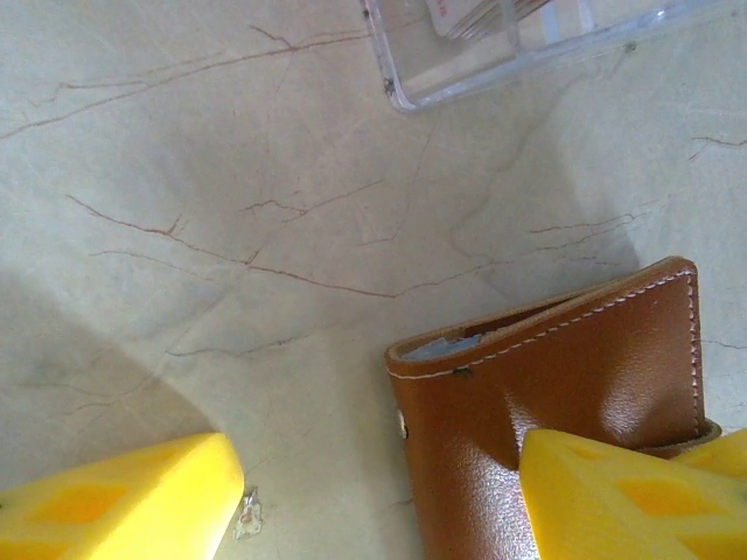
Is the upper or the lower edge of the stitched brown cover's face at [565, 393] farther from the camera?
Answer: Lower.
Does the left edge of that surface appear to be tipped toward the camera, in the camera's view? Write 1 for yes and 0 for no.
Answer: 1
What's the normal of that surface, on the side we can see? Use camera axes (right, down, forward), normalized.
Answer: x=0.30, y=0.16, z=-0.94
